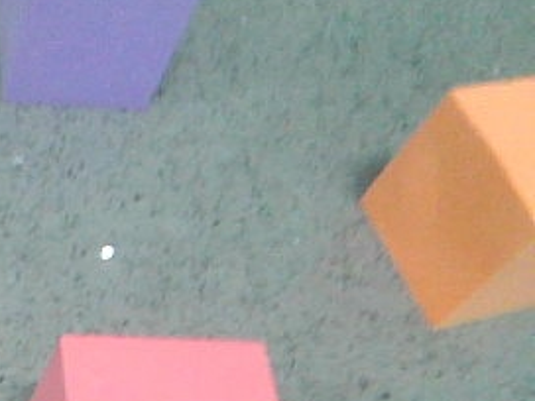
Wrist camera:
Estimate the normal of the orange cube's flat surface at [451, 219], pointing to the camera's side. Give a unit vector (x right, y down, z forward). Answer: x=-0.83, y=0.14, z=-0.54
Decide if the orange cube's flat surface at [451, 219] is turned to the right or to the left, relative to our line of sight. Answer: left
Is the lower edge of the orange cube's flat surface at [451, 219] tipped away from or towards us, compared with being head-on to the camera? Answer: away
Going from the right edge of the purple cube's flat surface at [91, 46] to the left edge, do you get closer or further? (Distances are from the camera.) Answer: closer
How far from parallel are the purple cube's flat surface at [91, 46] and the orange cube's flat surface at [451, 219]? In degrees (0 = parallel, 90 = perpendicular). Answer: 75°
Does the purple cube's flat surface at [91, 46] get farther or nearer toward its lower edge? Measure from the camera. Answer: farther
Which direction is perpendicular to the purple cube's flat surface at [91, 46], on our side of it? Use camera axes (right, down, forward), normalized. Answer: x=0.19, y=0.79, z=-0.58
